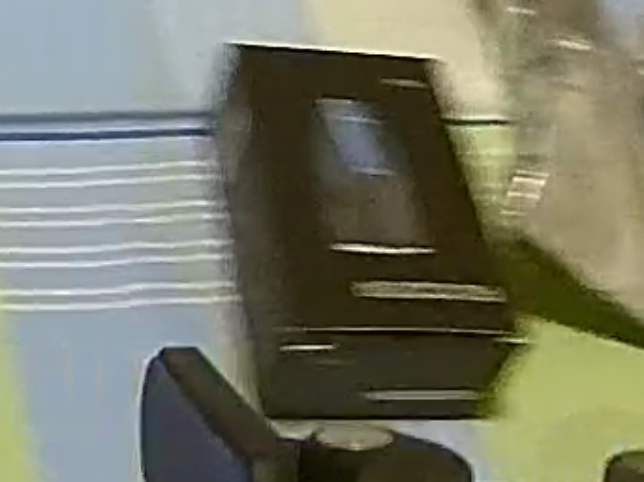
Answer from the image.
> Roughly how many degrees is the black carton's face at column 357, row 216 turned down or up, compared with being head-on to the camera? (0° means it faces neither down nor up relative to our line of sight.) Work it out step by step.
Normal (right, down, forward): (0.28, -0.65, -0.70)
Result: 44° up.
